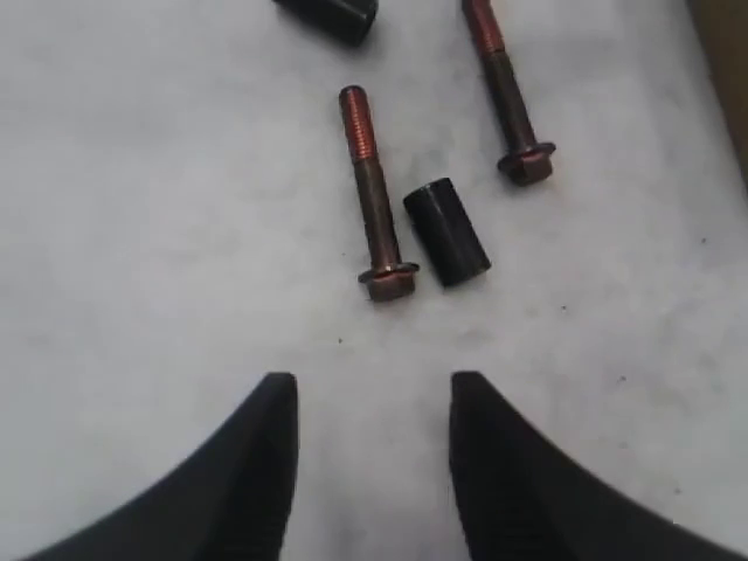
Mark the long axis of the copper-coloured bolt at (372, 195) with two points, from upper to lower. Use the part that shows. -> (351, 86) and (393, 299)
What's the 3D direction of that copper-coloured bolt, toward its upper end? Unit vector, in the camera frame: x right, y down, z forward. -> (-0.19, -0.97, 0.13)
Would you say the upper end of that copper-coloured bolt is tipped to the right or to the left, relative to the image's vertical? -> Left
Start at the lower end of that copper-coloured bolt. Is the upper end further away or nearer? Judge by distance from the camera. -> Further away
